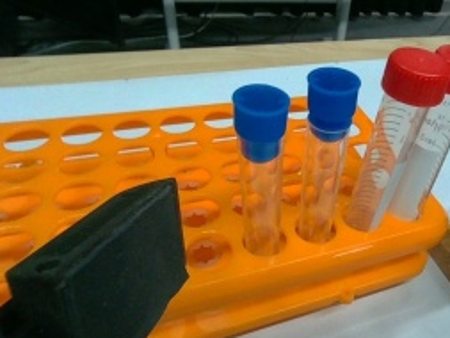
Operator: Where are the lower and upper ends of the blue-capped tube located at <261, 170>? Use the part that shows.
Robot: <263, 255> and <260, 84>
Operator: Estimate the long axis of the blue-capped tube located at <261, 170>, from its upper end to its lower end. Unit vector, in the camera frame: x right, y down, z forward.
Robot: [0.08, 0.70, 0.71]
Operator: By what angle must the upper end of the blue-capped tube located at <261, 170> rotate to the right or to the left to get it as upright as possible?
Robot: turn it 2° to the right
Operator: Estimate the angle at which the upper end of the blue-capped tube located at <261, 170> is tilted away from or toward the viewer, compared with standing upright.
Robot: 5° toward the viewer
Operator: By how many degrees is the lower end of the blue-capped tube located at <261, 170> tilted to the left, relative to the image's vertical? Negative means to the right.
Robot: -1
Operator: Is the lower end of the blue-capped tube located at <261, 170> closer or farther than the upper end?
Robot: farther
